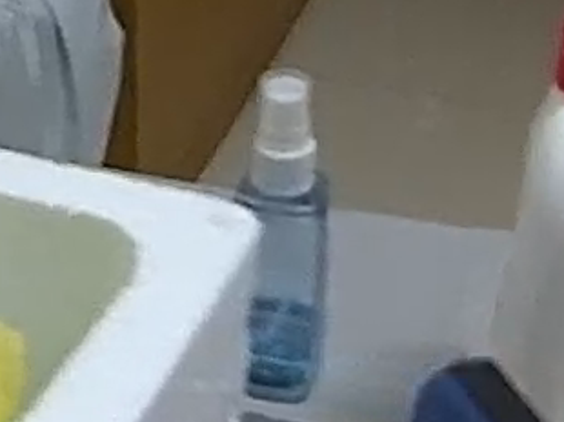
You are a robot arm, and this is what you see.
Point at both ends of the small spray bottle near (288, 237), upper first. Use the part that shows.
(282, 71) and (290, 402)
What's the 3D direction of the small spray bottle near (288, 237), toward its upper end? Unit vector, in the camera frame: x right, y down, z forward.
(-0.04, -0.88, -0.47)
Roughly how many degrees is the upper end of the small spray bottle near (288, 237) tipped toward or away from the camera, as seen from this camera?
Toward by 30 degrees
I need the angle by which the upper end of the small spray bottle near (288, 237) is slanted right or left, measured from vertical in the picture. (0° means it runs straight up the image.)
Left by 1 degree
